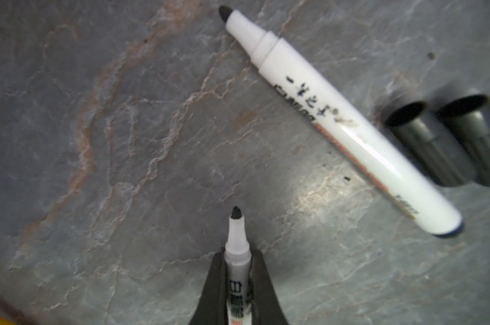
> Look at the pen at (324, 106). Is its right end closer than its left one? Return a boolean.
false
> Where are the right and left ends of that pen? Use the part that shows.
(458, 233) and (219, 8)
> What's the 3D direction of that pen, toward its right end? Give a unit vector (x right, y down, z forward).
x=0.76, y=0.64, z=0.11
